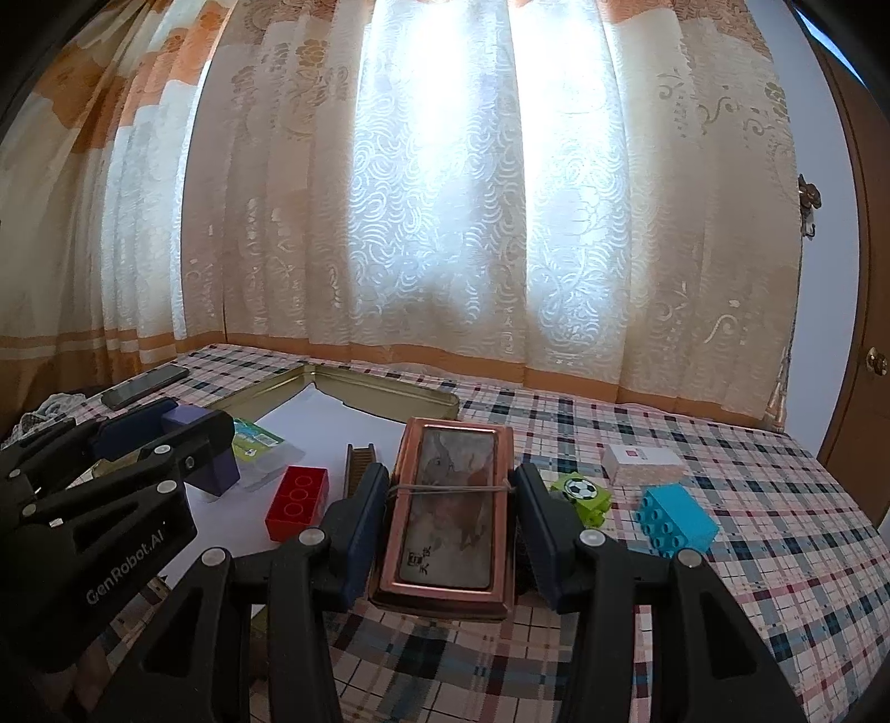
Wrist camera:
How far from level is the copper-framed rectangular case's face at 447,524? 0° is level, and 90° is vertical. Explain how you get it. Normal (right, down, forward): x=0.01, y=-0.79, z=-0.62
Up: x=0.09, y=-0.95, z=-0.31
Result: 20°
